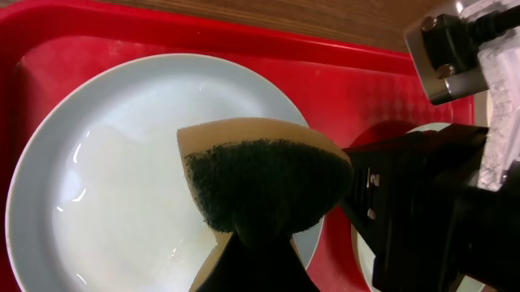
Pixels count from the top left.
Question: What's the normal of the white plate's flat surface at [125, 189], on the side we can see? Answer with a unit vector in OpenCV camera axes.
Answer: (0.41, 0.02, -0.91)

